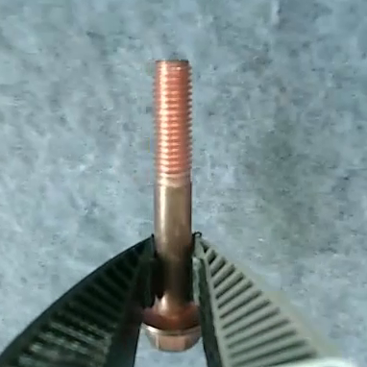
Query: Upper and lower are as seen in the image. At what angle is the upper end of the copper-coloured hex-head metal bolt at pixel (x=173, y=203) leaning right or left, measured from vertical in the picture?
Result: 1° left
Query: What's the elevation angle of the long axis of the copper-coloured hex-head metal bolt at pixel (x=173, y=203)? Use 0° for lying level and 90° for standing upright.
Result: 1°
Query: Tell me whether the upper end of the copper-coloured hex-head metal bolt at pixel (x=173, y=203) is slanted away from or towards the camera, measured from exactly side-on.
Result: towards
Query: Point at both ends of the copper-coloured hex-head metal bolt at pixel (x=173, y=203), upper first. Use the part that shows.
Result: (x=171, y=60) and (x=175, y=351)
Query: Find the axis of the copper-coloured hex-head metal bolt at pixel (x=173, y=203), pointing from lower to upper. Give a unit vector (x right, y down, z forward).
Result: (-0.01, -0.93, -0.36)
